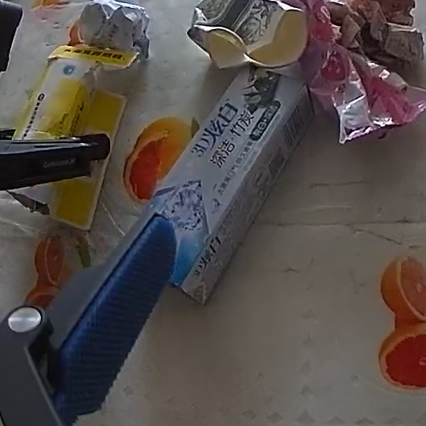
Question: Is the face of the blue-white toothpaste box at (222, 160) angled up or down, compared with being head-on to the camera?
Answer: up

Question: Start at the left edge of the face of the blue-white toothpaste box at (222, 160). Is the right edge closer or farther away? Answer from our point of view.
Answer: closer

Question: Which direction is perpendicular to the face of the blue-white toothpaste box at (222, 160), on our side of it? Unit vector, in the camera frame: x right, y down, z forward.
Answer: [-0.32, -0.38, -0.87]

